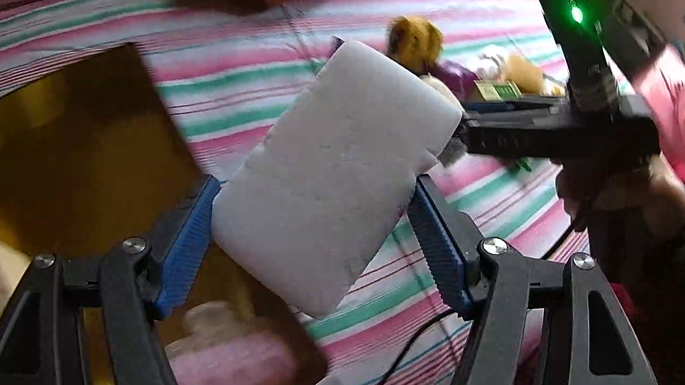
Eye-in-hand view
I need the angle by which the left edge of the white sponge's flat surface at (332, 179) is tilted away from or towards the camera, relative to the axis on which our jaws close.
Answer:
3° away
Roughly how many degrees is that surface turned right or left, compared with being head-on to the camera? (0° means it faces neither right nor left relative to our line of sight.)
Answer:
1° right
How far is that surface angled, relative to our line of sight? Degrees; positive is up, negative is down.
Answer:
4
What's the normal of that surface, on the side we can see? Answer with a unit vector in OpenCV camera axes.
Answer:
[0.05, -0.04, -1.00]
